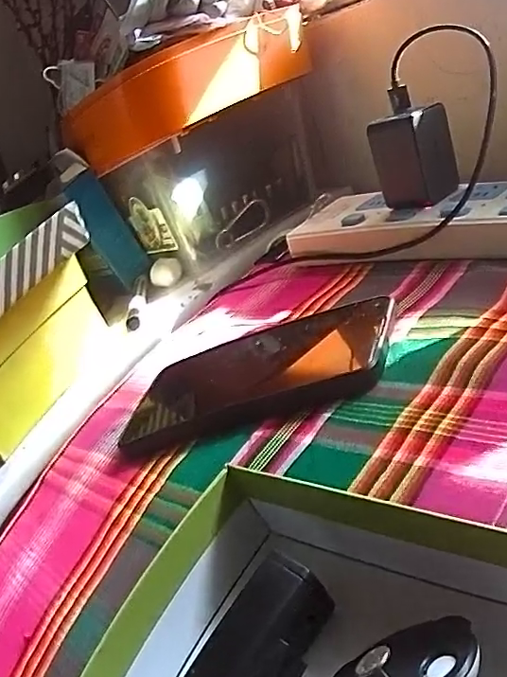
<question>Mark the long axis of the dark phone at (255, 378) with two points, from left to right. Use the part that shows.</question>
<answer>(113, 434) and (402, 334)</answer>
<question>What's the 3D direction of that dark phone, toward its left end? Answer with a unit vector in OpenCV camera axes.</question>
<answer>x=-0.86, y=0.26, z=0.44</answer>
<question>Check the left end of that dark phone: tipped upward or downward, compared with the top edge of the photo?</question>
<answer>downward</answer>
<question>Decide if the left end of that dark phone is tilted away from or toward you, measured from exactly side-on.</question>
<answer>away from me</answer>
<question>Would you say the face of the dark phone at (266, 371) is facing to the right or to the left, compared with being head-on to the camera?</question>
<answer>to the left</answer>
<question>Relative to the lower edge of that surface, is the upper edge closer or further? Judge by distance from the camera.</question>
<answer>further</answer>
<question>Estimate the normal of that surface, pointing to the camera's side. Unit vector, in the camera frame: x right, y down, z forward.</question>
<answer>x=-0.44, y=-0.81, z=-0.39</answer>
